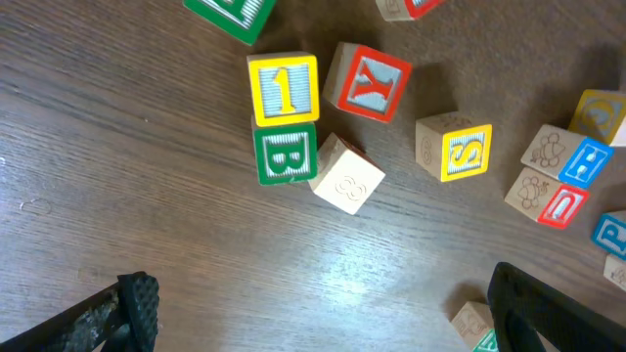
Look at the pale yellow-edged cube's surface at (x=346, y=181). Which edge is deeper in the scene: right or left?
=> right
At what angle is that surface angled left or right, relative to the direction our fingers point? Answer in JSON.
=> {"direction": "right", "degrees": 10}
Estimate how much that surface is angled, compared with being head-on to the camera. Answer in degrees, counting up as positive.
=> -27
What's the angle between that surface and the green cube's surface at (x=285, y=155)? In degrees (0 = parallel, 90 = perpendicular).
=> 2°
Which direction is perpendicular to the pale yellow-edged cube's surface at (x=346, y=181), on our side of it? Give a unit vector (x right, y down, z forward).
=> (0.17, 0.42, -0.89)
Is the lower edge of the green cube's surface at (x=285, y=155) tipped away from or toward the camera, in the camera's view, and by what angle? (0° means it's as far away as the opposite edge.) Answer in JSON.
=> {"direction": "away", "degrees": 20}
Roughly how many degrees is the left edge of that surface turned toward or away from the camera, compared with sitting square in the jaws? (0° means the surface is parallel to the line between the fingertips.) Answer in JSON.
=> {"direction": "toward", "degrees": 12}
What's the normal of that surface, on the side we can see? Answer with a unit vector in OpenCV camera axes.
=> (0.20, 0.40, -0.89)
